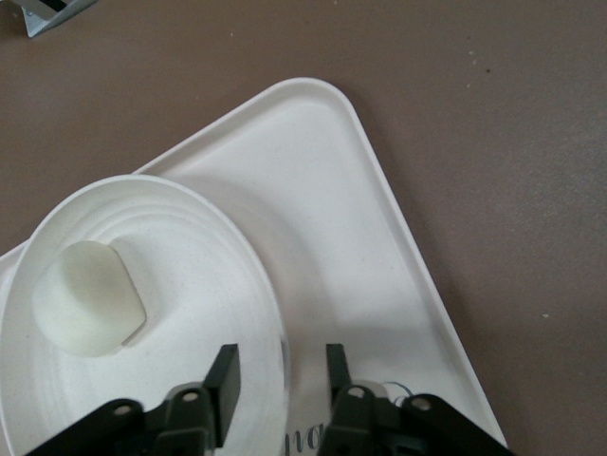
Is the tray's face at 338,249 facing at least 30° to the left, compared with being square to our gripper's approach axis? no
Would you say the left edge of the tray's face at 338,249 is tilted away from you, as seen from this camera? yes
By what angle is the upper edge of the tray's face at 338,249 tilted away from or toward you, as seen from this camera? away by 1°
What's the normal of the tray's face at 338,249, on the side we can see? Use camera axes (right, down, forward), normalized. (-0.36, -0.07, -0.93)
